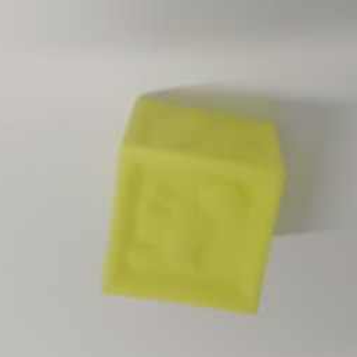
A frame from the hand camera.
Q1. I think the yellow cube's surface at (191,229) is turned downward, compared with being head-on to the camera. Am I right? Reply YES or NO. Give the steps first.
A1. Normal (right, down, forward): [0.04, 0.28, -0.96]
Result: YES

